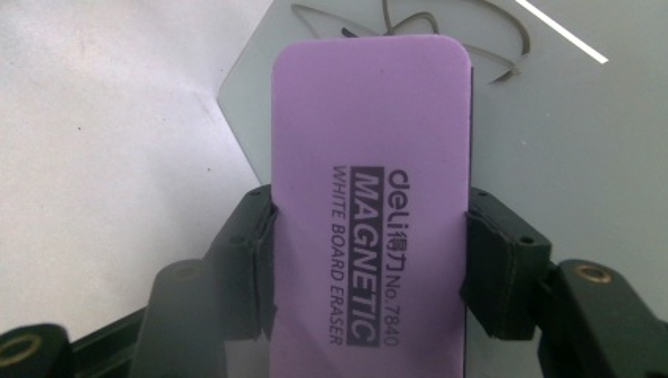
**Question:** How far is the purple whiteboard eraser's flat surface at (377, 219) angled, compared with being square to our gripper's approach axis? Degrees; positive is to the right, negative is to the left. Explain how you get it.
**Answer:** Normal (right, down, forward): x=-0.11, y=-0.01, z=-0.99
Fingers: x=-0.01, y=-0.31, z=0.95
Result: -7

